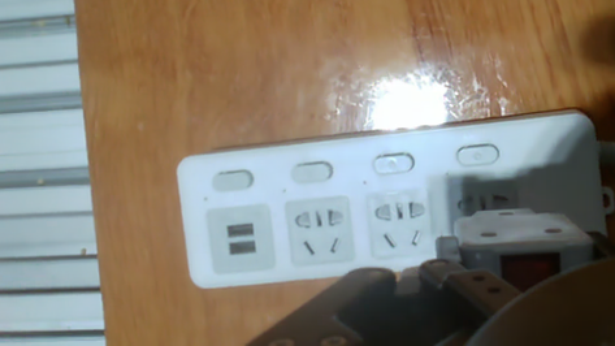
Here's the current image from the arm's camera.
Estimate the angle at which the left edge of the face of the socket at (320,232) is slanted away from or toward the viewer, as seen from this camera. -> 16 degrees away from the viewer
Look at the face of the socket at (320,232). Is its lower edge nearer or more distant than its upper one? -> more distant
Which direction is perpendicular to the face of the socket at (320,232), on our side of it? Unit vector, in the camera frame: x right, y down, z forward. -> x=-0.29, y=0.15, z=-0.95
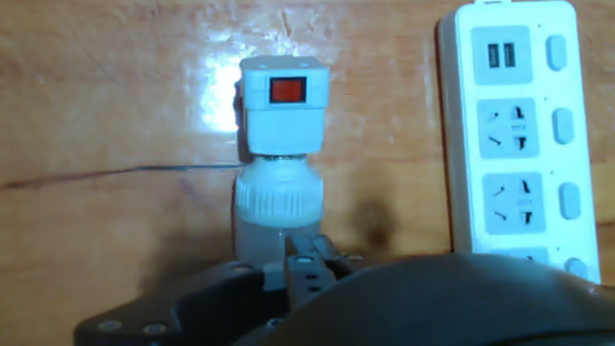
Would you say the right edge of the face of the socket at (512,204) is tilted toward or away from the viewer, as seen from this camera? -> away from the viewer
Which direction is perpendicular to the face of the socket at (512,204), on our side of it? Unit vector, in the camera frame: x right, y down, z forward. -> x=0.13, y=0.03, z=-0.99
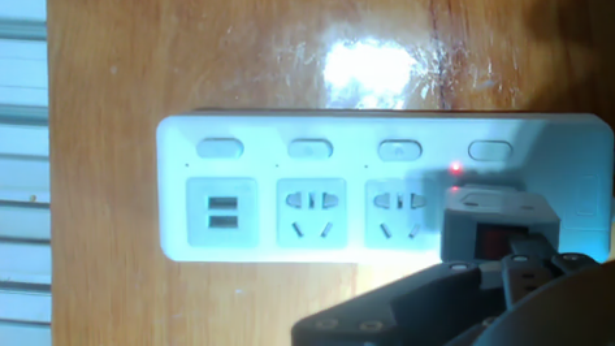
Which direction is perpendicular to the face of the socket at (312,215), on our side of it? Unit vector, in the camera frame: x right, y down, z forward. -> x=-0.21, y=0.21, z=-0.95
